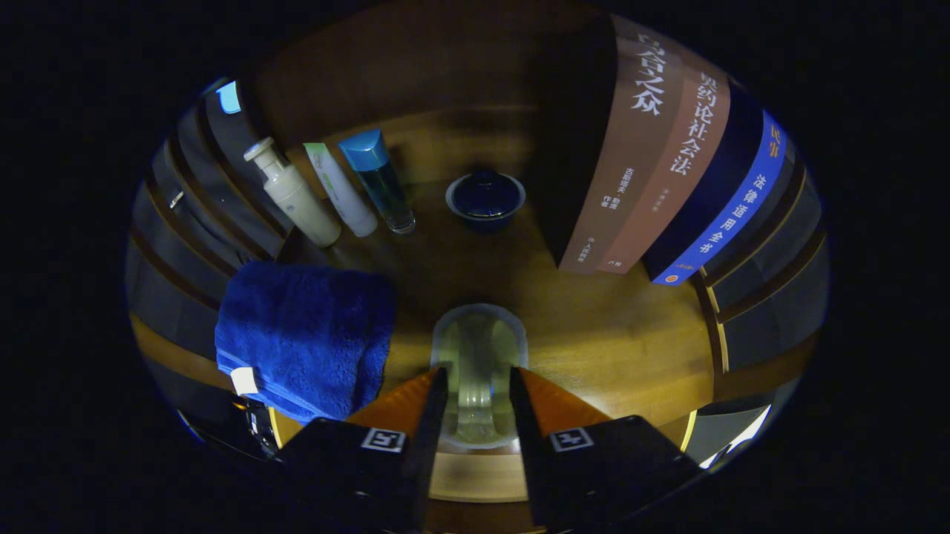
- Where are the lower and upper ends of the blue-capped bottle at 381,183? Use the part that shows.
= 407,233 and 358,133
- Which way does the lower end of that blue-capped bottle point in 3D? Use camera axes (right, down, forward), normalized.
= x=0.06, y=0.46, z=0.89
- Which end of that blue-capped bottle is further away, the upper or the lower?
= The lower end
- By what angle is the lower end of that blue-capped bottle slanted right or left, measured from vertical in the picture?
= 26 deg right
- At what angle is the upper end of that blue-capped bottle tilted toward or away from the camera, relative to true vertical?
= 3 deg toward the camera
